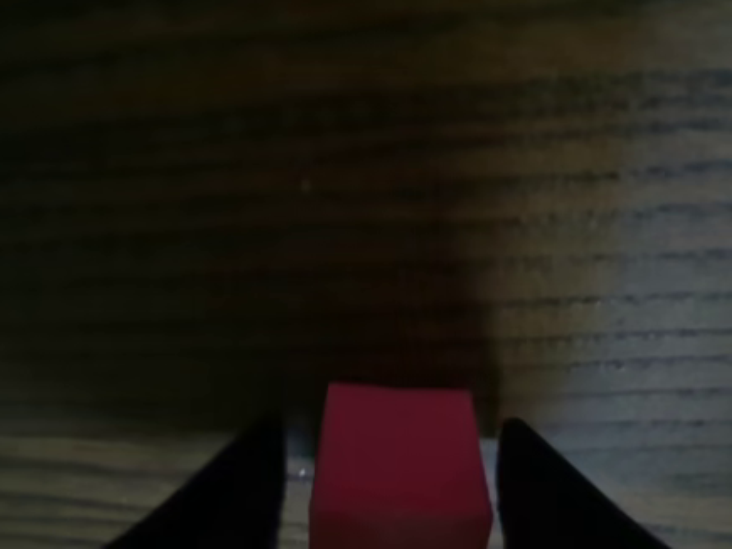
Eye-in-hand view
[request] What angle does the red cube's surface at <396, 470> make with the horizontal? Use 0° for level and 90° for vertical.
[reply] 87 degrees
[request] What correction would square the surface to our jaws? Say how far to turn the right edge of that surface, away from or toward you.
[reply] turn it toward me by 5 degrees
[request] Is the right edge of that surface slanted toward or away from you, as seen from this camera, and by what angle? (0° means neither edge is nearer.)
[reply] away from me by 6 degrees
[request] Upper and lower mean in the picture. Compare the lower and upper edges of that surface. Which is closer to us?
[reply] the lower edge
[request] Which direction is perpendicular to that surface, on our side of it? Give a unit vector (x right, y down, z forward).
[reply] [0.06, -0.86, -0.51]
